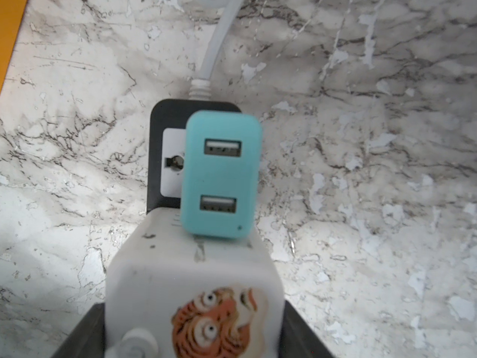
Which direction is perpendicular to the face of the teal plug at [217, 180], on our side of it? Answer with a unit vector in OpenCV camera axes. (0.08, 0.17, -0.98)
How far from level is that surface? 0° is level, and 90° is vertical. 3°.
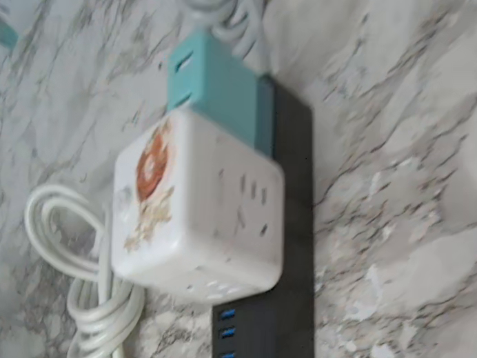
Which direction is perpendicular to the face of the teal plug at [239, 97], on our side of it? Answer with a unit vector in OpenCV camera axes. (0.69, -0.34, -0.64)
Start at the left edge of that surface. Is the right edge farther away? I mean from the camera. Yes.
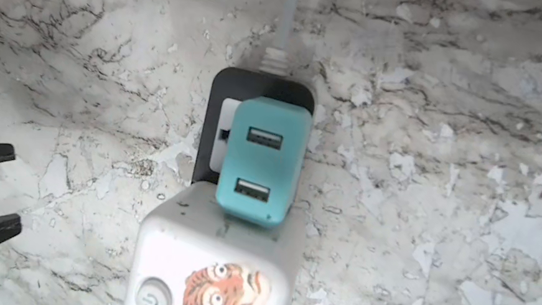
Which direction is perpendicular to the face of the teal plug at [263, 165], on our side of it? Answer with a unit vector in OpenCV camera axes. (-0.09, 0.09, -0.99)
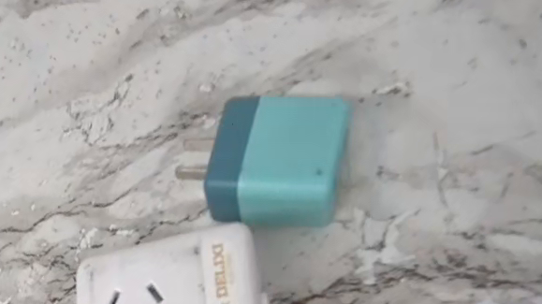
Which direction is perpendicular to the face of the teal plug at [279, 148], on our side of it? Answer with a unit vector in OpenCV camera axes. (-0.12, -0.59, -0.80)
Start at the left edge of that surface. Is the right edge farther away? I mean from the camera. No.
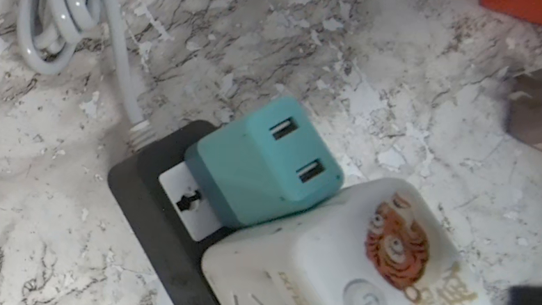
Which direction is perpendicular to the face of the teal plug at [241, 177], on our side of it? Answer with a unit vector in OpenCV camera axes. (-0.61, 0.37, -0.70)
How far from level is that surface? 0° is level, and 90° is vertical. 88°.
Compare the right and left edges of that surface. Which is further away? Left.
